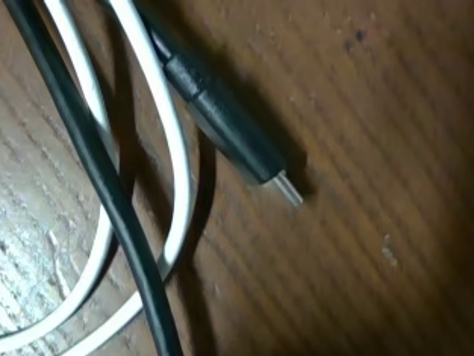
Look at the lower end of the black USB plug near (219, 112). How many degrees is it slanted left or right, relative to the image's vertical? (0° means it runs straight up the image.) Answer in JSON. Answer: {"direction": "right", "degrees": 39}
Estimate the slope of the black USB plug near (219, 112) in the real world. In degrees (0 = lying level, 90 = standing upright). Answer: 2°.
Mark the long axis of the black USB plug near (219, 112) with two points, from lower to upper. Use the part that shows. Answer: (296, 207) and (136, 9)
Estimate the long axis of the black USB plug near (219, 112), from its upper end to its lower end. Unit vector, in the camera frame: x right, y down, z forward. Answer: (0.63, 0.77, -0.03)
